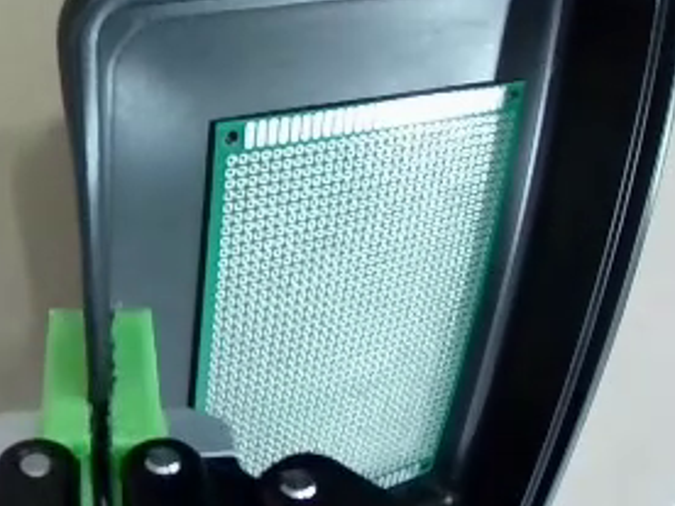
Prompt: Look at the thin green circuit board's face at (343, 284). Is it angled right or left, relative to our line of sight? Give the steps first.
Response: Normal (right, down, forward): x=0.53, y=0.50, z=-0.69
Result: right

